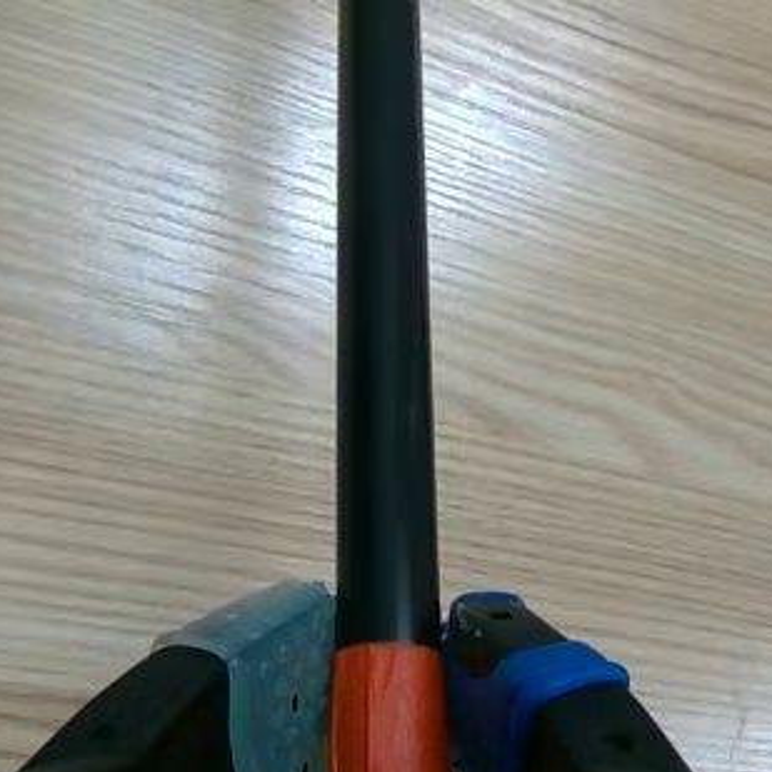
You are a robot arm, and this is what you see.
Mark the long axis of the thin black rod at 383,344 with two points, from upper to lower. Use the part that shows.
381,0 and 385,644
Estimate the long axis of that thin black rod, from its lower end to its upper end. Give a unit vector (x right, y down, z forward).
[0.00, -0.90, 0.43]
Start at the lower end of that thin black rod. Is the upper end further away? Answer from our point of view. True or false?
true
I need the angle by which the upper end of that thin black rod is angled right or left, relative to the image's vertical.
0°
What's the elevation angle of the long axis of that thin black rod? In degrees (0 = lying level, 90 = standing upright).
14°
